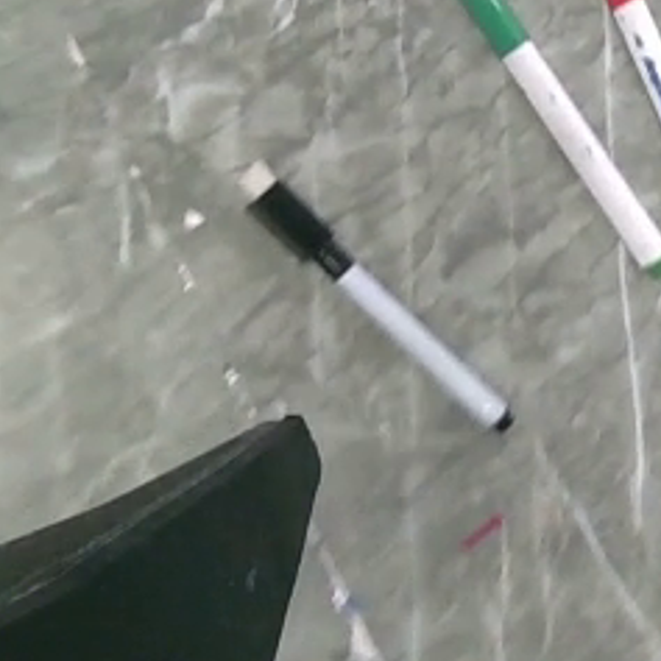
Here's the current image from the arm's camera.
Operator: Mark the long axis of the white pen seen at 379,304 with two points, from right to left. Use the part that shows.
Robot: 507,426 and 243,173
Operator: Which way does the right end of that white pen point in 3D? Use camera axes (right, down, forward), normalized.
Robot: [0.71, 0.69, 0.12]
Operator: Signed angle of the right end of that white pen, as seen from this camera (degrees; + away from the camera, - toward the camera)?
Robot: 8
